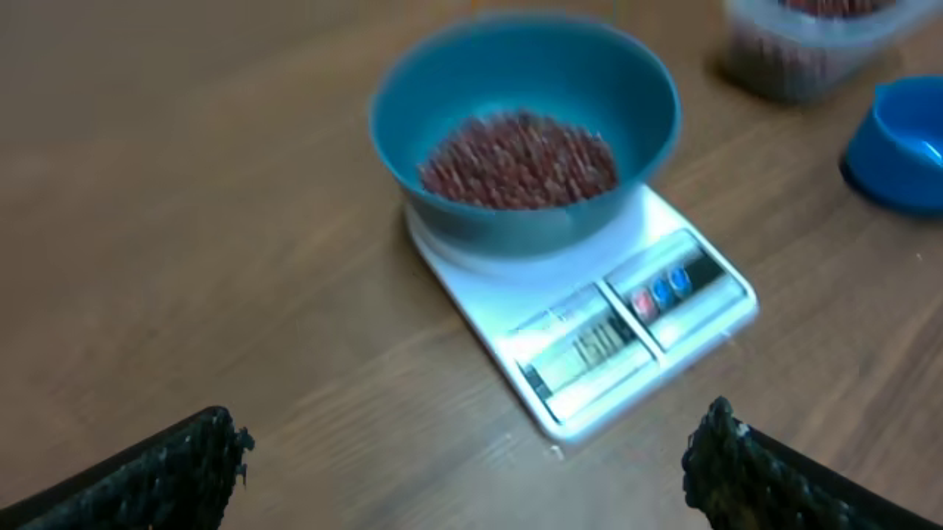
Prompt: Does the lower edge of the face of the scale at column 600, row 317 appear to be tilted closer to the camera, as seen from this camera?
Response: Yes

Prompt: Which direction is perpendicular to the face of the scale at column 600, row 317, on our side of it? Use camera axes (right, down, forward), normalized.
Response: x=-0.03, y=-0.48, z=-0.88

